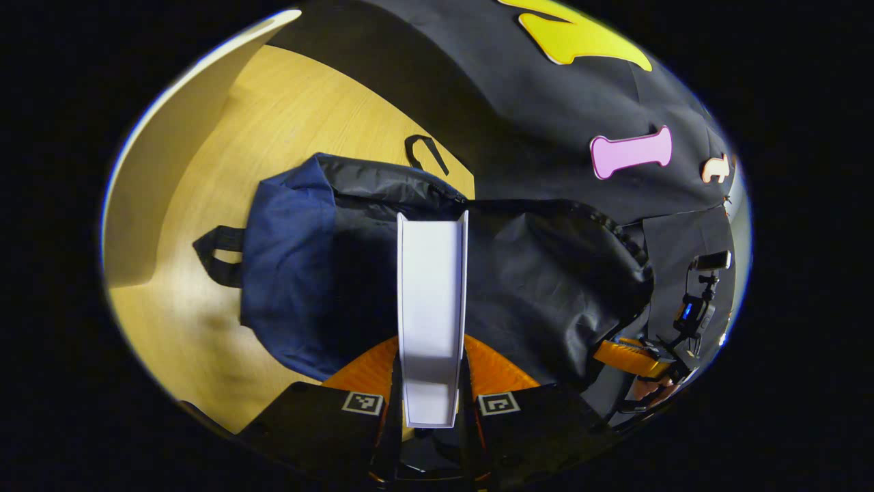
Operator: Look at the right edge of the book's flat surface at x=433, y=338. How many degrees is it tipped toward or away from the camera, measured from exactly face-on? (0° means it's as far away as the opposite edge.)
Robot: 0 degrees
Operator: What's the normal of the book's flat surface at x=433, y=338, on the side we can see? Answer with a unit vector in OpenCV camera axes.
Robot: x=0.01, y=-0.05, z=-1.00
